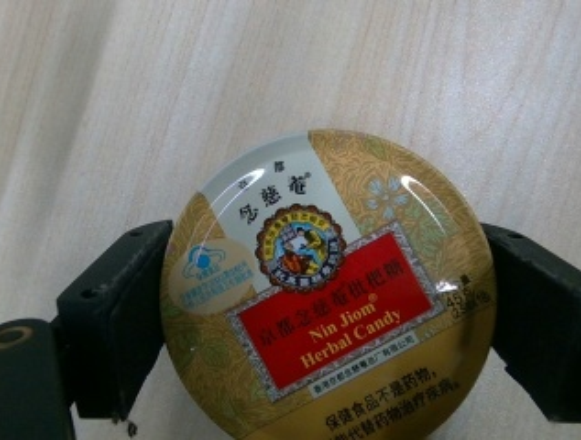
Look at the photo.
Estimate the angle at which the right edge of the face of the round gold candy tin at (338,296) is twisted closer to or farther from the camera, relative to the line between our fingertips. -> 1 degree closer to the camera
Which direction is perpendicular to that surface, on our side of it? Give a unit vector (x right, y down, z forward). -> [0.00, -0.01, -1.00]
